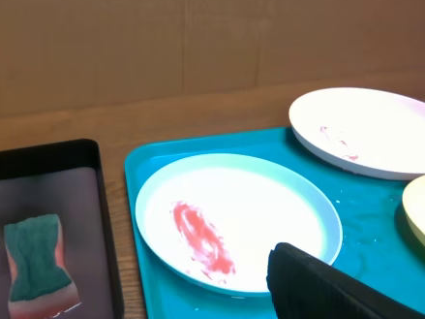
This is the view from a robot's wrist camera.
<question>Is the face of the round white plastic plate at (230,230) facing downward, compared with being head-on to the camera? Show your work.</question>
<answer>Normal (right, down, forward): (0.06, -0.81, -0.58)
Result: no</answer>
